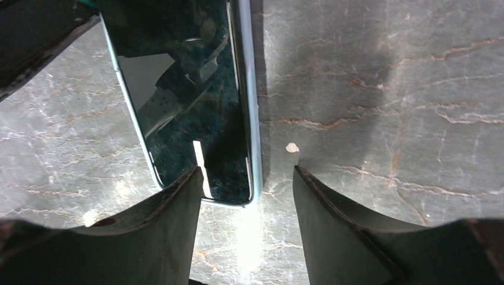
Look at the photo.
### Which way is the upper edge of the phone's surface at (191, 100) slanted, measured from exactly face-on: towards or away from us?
Towards.

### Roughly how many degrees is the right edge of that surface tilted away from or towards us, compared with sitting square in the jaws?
13 deg towards.

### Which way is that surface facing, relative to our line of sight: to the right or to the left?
Left.

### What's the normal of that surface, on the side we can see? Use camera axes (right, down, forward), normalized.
[-0.22, 0.47, -0.85]

